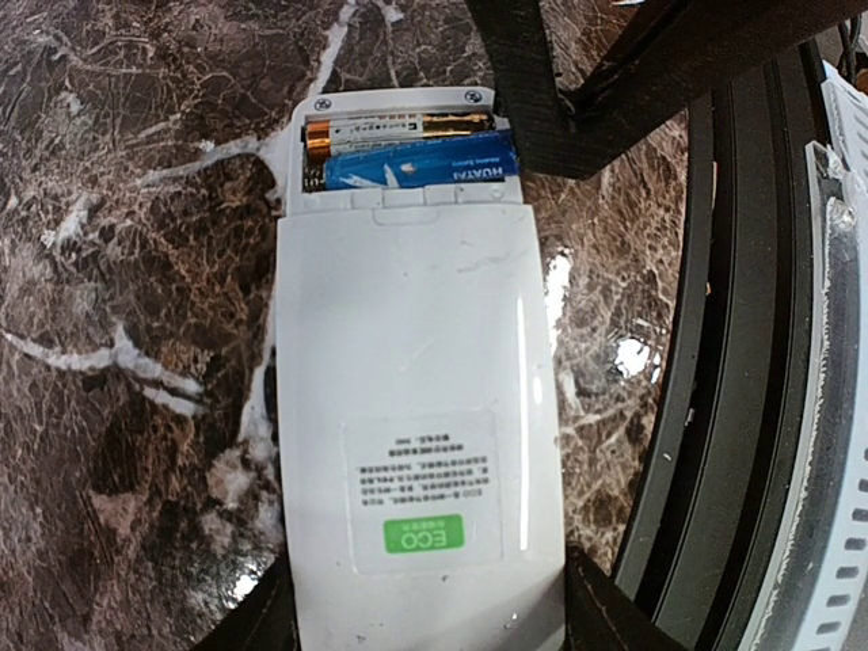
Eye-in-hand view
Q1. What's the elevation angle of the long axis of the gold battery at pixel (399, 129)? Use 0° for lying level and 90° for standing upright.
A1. 1°.

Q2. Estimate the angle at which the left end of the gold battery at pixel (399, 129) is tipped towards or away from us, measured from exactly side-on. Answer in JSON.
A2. {"direction": "towards", "degrees": 4}

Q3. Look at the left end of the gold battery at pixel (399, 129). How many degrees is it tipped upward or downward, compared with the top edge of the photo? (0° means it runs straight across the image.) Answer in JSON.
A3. {"direction": "down", "degrees": 5}

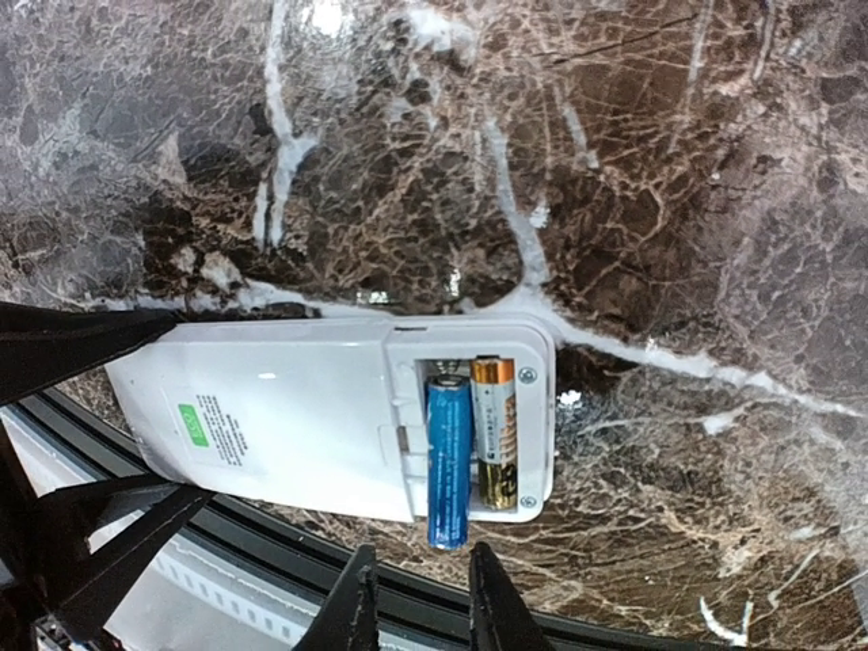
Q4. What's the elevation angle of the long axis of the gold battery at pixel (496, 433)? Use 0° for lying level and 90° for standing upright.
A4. 1°.

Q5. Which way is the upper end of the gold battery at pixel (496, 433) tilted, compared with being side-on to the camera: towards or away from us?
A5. Towards.

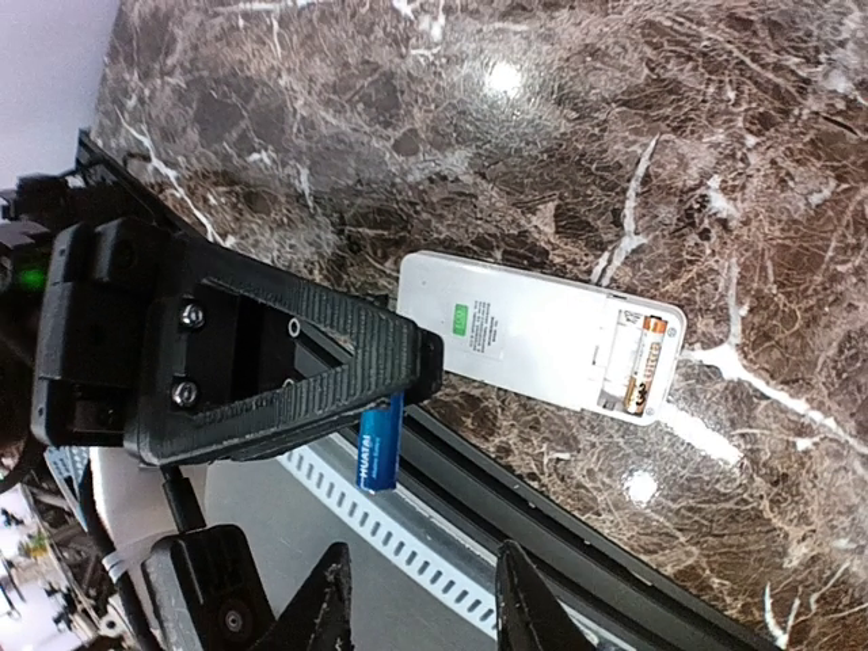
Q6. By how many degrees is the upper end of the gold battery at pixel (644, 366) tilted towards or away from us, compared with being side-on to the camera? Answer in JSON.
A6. {"direction": "towards", "degrees": 17}

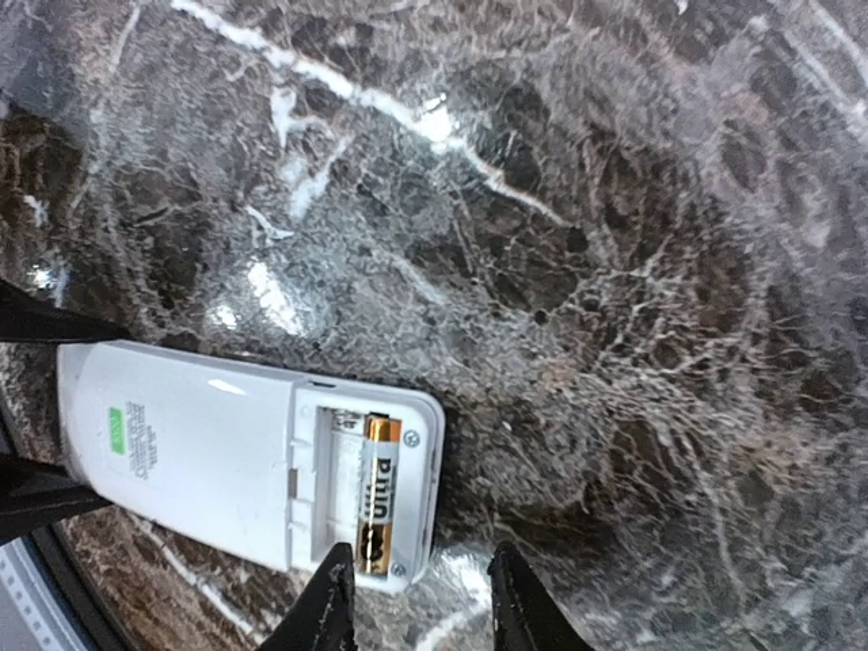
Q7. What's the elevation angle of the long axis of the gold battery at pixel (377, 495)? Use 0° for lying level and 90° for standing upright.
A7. 1°.

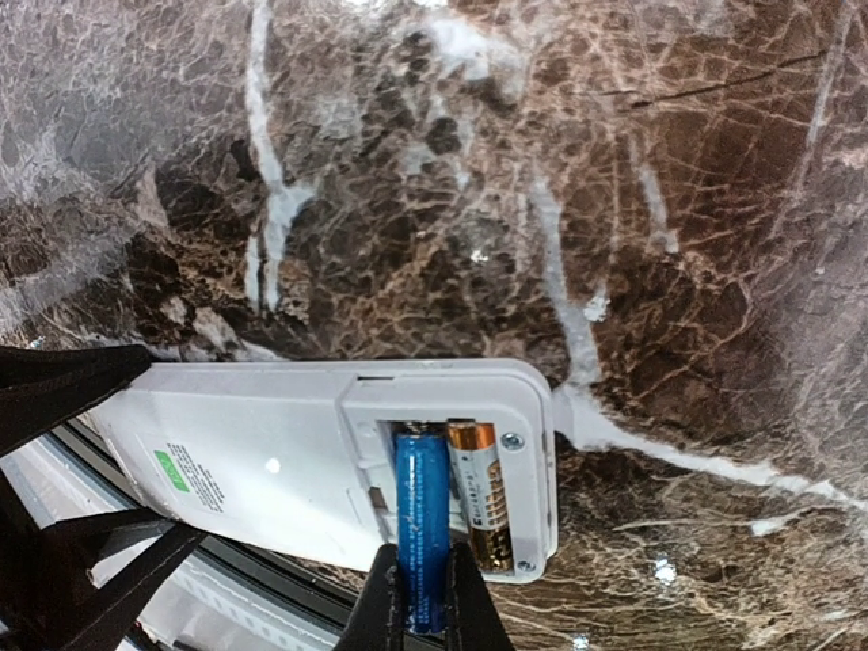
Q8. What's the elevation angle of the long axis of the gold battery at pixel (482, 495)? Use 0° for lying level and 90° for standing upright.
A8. 0°.

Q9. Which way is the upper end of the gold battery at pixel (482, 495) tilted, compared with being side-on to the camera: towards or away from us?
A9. Towards.

